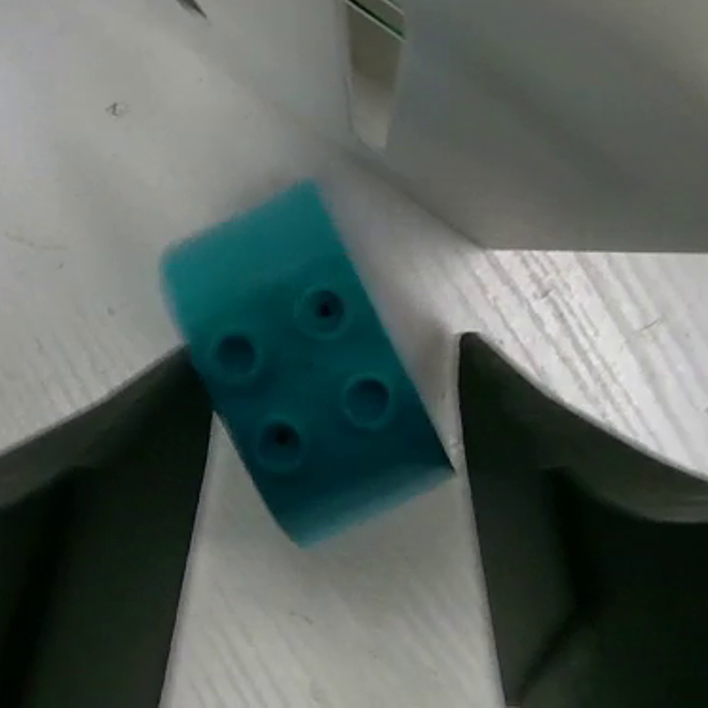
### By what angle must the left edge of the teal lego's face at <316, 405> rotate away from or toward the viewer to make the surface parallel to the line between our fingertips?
Turn it 1° away from the viewer.

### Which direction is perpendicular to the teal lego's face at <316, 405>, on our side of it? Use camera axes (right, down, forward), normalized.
x=0.00, y=0.09, z=-1.00

